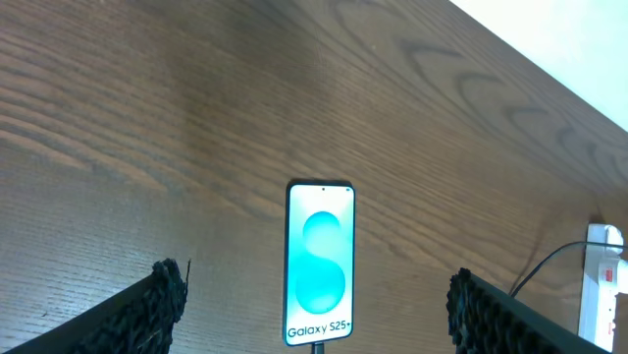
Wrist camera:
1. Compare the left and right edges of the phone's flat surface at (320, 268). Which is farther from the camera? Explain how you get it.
Normal (right, down, forward): [0.40, -0.06, -0.91]
Result: right
